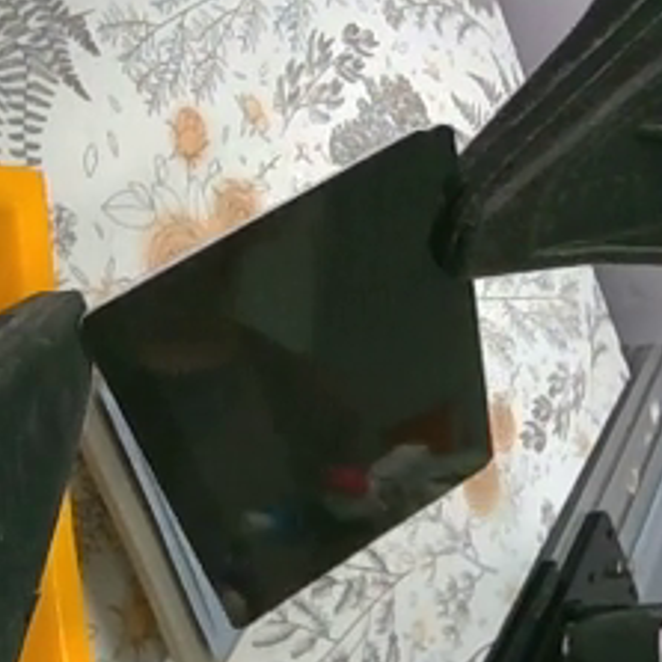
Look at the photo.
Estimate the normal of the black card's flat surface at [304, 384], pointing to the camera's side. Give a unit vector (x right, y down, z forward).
x=0.51, y=0.51, z=-0.69
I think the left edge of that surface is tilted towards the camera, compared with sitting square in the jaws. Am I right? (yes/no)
Yes
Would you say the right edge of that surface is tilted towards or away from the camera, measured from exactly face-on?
Away from the camera
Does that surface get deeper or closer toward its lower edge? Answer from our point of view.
Deeper
